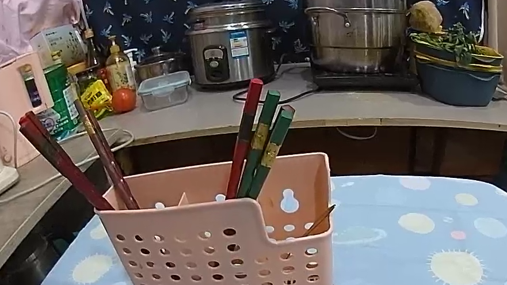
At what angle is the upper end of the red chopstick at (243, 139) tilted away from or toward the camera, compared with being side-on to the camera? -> toward by 29 degrees
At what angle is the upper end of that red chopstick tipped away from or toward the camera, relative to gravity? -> toward by 9 degrees
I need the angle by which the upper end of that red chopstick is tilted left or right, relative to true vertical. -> right by 20 degrees
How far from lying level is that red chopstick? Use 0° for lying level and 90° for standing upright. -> 68 degrees
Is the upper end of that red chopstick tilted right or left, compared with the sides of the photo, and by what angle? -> right by 13 degrees
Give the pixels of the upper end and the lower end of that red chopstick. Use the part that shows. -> (257, 79) and (230, 199)
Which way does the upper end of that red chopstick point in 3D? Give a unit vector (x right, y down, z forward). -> [0.20, -0.86, -0.47]
